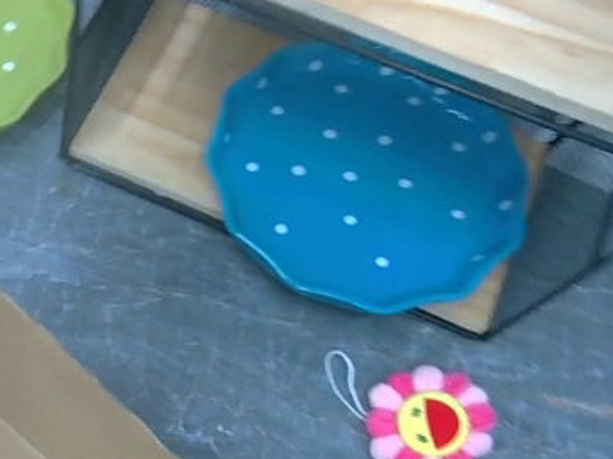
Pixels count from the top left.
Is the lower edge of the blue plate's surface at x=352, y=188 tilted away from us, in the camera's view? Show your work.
Normal (right, down, forward): x=0.33, y=-0.51, z=-0.79
Result: No

